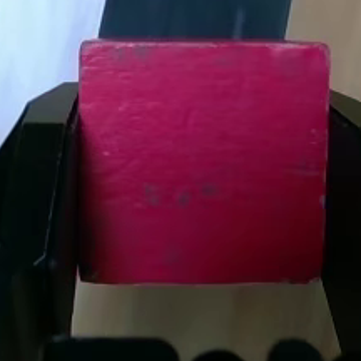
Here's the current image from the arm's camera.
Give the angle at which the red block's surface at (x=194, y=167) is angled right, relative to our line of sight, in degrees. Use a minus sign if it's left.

4

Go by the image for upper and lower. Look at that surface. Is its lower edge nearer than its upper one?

no

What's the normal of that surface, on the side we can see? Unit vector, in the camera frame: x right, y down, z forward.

(0.04, 0.16, -0.99)

